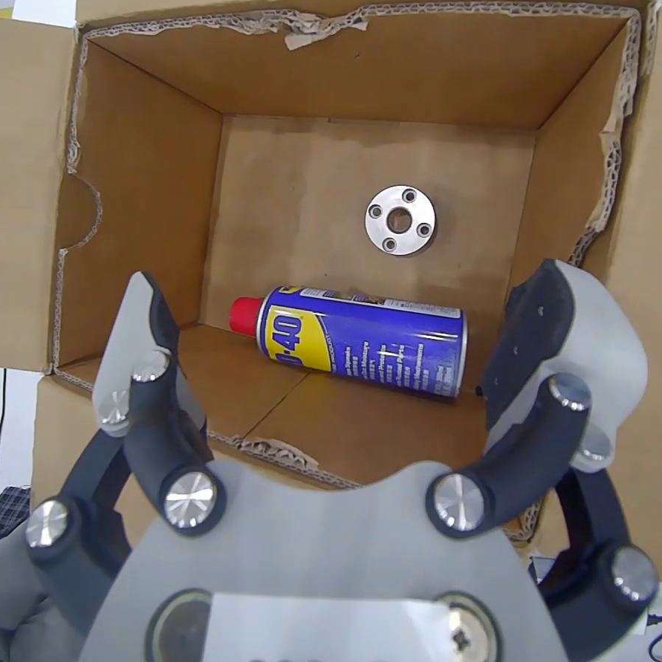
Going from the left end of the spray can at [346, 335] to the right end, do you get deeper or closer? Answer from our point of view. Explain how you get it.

Ends: right [465, 357]; left [230, 313]
Axis, left to right (right, down, forward): (0.94, 0.18, -0.28)
Result: Closer

